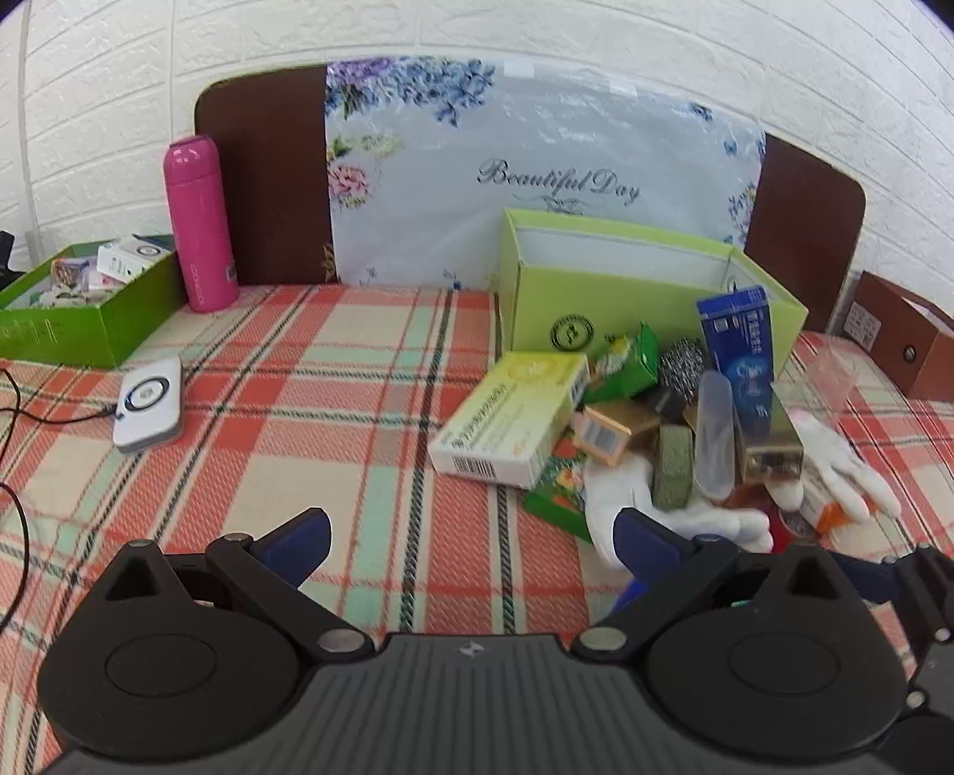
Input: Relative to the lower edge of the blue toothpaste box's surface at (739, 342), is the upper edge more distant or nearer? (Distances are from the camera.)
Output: Nearer
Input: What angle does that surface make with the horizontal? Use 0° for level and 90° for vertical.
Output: 72 degrees
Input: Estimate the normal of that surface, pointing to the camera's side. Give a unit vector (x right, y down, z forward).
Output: [-0.14, 0.81, -0.57]
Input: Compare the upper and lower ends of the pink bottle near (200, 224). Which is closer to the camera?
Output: Upper
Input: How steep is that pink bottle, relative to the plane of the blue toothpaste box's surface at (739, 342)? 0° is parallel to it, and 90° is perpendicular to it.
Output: 16 degrees
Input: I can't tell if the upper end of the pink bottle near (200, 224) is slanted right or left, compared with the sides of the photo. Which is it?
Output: Left
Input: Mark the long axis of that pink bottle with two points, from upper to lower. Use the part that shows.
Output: (188, 138) and (219, 309)
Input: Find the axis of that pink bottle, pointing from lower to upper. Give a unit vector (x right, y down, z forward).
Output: [0.06, -0.77, -0.63]
